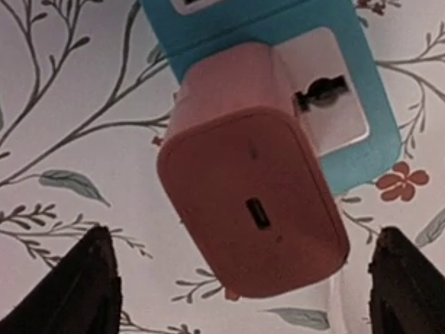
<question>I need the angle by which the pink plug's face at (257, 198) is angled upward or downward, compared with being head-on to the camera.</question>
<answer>downward by 33 degrees</answer>
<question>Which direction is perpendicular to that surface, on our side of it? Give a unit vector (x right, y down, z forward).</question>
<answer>(-0.05, 0.49, -0.87)</answer>
